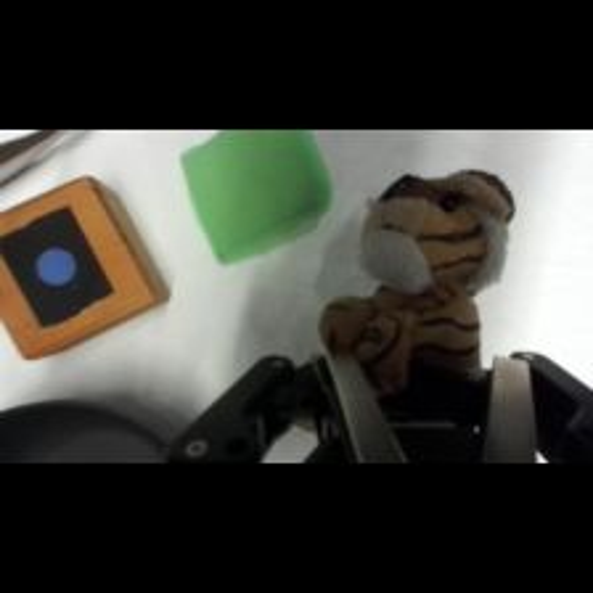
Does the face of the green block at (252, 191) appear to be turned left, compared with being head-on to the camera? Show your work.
Normal (right, down, forward): (-0.35, 0.22, -0.91)
Result: yes

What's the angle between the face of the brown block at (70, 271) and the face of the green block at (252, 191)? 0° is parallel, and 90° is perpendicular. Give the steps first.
Normal (right, down, forward): (0.11, 0.00, -0.99)
Other normal: (-0.35, 0.22, -0.91)
Result: 30°

